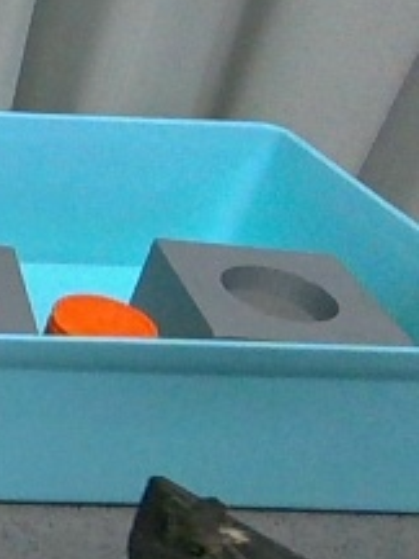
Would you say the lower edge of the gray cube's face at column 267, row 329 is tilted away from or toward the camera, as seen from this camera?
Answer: toward the camera
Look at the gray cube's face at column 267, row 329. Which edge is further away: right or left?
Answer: the right edge
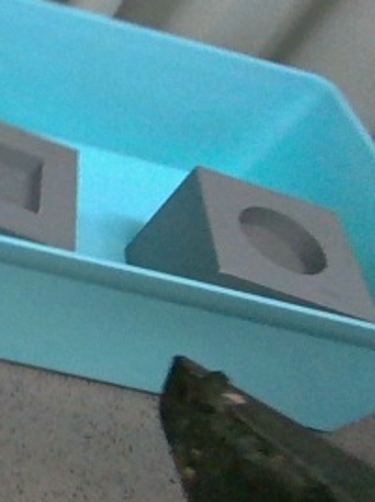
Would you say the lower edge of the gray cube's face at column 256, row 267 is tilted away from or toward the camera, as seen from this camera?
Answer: toward the camera
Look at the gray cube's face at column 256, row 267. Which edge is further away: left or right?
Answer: the right edge
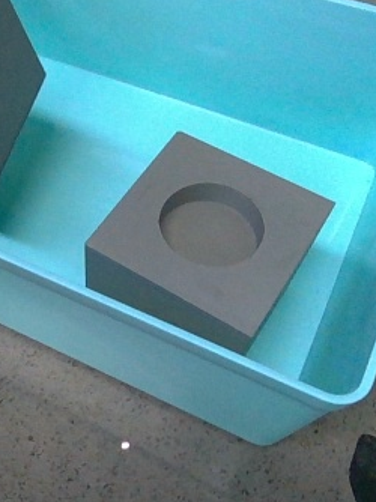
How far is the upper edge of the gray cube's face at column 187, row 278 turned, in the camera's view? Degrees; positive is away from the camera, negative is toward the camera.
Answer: 32
